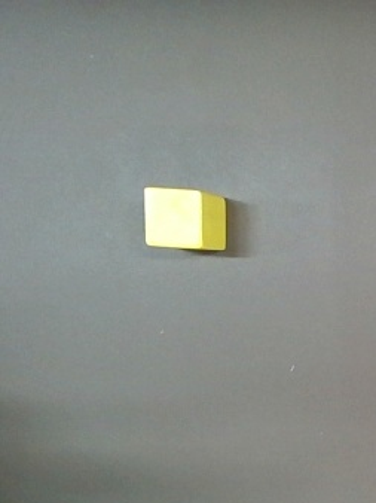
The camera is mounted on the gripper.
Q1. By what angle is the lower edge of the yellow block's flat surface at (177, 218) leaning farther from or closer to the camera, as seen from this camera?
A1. 3 deg closer

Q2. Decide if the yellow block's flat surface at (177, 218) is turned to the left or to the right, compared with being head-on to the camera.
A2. Left

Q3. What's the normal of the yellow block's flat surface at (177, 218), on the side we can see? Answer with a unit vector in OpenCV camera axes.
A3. [-0.40, 0.00, -0.91]

